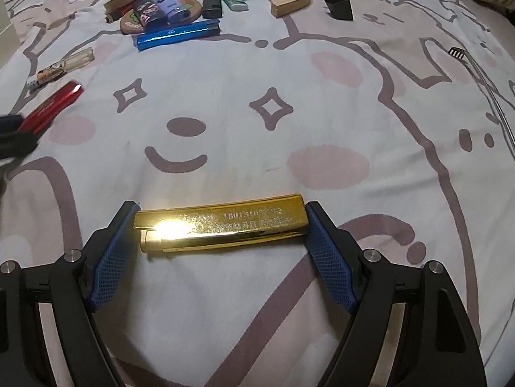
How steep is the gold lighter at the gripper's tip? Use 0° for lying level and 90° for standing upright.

1°

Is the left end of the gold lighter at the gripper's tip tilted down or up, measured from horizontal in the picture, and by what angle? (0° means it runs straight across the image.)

8° down

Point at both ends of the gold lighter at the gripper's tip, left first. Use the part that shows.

(134,236) and (307,211)

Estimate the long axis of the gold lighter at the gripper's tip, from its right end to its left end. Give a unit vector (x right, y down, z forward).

[-0.97, 0.16, -0.17]

